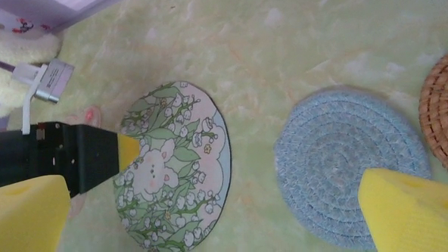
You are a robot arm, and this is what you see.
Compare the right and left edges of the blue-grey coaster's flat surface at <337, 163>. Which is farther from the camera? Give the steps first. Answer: Normal (right, down, forward): x=-0.57, y=-0.14, z=-0.81
Result: Left.
